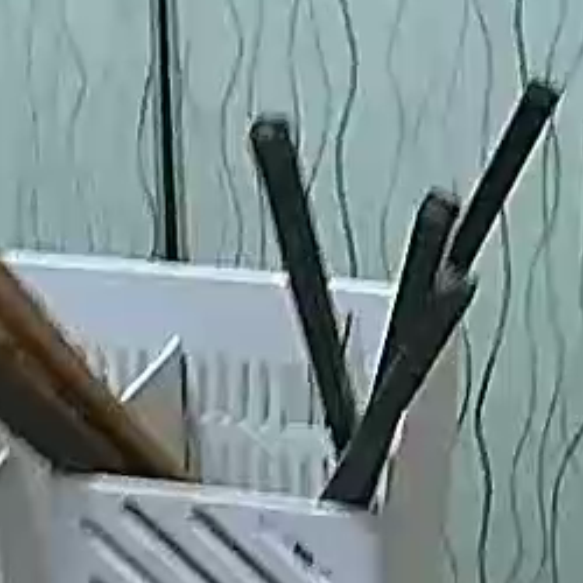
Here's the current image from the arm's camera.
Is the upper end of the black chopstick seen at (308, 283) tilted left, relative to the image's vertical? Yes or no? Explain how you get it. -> Ends: upper (266, 116); lower (351, 450)
Result: yes
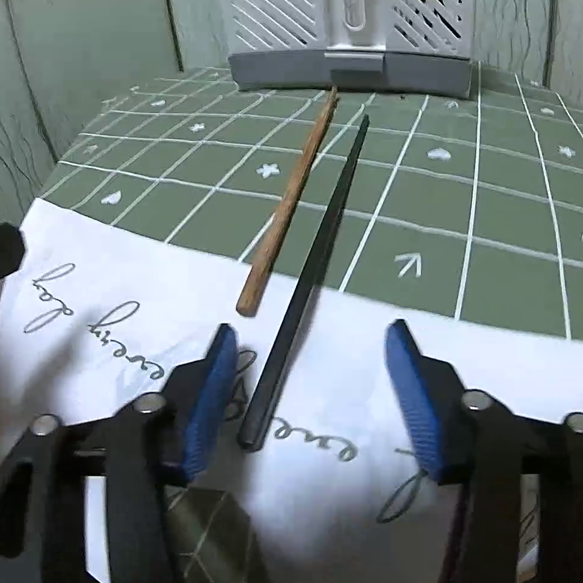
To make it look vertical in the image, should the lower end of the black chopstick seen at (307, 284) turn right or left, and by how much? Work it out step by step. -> Ends: lower (244, 449); upper (368, 117)
Result: turn it right by 21°
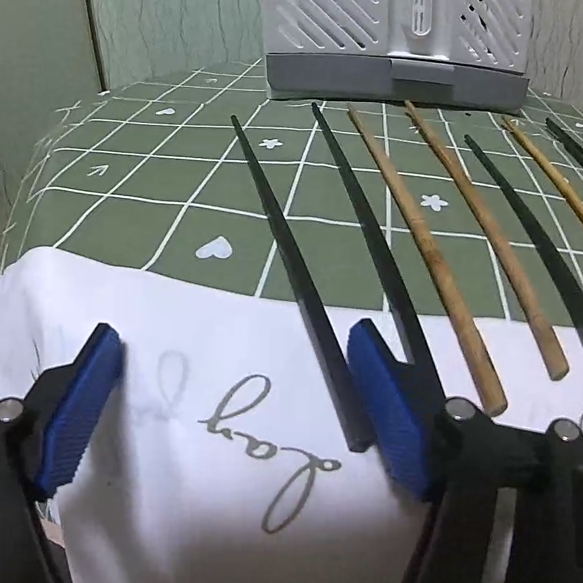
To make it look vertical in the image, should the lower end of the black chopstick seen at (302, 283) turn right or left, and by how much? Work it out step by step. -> Ends: lower (364, 451); upper (233, 116)
Result: turn it left by 21°
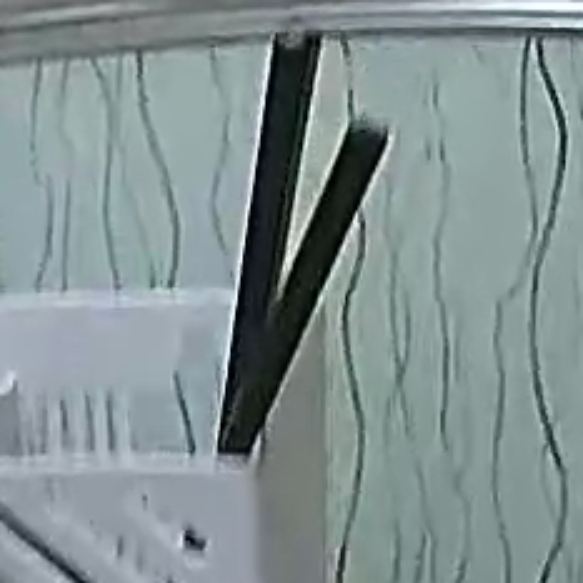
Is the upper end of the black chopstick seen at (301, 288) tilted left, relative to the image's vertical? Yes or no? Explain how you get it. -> Ends: upper (374, 122); lower (229, 456)
Result: no
